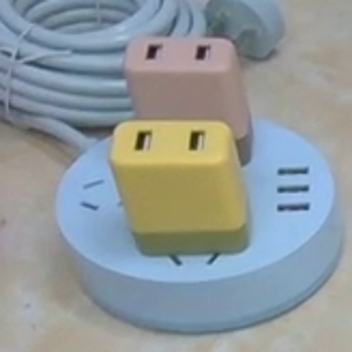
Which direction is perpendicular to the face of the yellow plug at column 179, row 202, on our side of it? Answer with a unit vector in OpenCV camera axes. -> [-0.10, 0.62, -0.78]
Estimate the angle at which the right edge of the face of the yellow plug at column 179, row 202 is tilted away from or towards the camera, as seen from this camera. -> 7° towards
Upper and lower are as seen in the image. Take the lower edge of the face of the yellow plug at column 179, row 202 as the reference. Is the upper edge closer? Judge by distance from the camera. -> Yes
